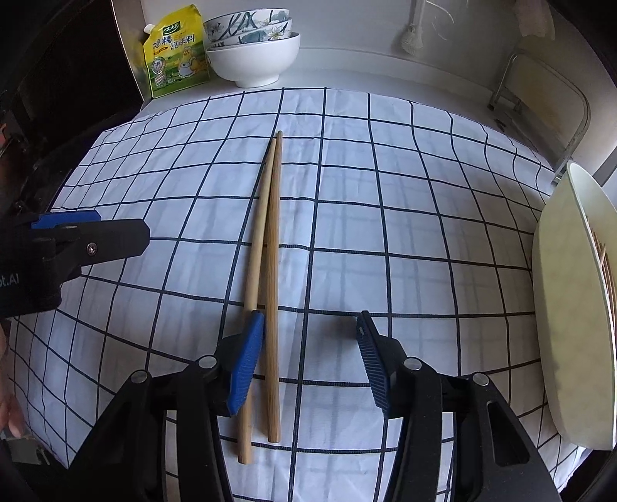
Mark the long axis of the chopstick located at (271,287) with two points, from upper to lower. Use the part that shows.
(279,131) and (275,442)

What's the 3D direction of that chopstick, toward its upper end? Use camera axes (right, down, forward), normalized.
(-0.05, -0.87, 0.49)

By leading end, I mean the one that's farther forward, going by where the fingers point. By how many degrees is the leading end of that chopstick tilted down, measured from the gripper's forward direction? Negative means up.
-49

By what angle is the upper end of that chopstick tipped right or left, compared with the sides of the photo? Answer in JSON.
{"direction": "right", "degrees": 1}

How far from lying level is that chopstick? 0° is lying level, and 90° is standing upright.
0°.

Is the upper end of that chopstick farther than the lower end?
Yes.

